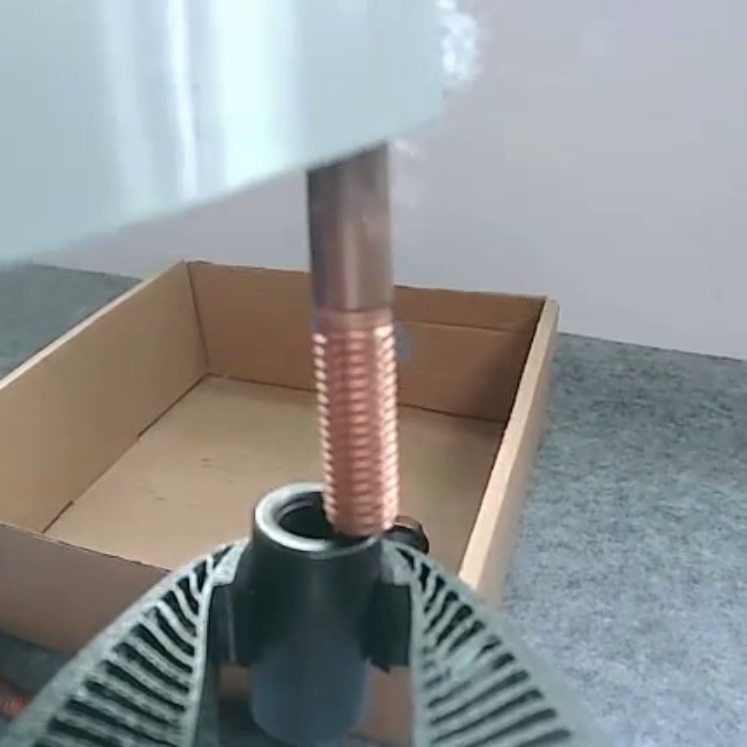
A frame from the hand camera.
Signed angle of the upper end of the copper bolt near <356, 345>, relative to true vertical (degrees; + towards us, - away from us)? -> -3
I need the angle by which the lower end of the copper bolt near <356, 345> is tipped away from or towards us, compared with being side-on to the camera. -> 27° away
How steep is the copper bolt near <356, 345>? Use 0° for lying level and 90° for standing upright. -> 87°
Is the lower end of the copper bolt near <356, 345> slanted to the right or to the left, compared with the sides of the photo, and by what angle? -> 3° right
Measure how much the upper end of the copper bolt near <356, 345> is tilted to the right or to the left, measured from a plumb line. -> 0°
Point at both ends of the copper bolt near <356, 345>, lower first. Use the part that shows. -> <364, 534> and <347, 147>
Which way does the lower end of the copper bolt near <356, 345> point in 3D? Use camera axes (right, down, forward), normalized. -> x=0.03, y=0.88, z=0.47
